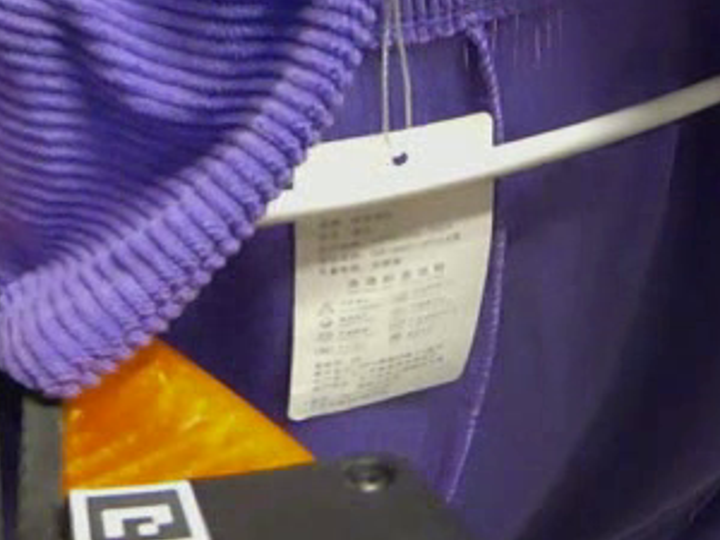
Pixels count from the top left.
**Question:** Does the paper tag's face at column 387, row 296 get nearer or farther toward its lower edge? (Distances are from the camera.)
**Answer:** farther

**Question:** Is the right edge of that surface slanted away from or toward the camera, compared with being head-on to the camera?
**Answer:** away from the camera

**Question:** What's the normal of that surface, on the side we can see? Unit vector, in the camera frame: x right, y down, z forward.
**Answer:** (0.40, 0.42, -0.82)

